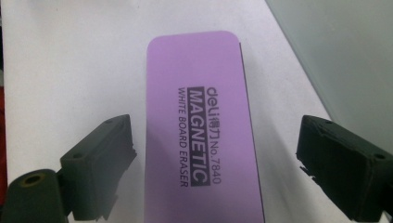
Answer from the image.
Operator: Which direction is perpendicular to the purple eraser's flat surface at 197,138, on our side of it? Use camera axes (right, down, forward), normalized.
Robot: [-0.06, -0.29, -0.95]
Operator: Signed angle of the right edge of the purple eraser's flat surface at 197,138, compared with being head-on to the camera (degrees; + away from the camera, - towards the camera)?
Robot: -3
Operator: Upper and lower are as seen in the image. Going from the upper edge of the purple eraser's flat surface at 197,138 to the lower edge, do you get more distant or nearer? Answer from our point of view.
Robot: Nearer
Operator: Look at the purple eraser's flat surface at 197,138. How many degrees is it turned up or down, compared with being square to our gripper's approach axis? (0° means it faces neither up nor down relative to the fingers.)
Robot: Up by 35 degrees
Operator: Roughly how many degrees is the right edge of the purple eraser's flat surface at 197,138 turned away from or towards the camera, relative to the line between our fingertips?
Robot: Towards the camera by 4 degrees
